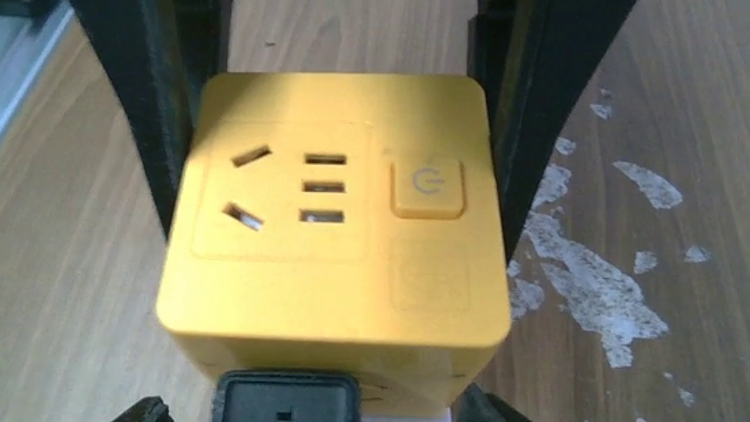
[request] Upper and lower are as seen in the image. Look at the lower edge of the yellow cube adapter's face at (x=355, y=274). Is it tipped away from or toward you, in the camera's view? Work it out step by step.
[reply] Normal (right, down, forward): x=0.07, y=-0.51, z=-0.86
Result: toward
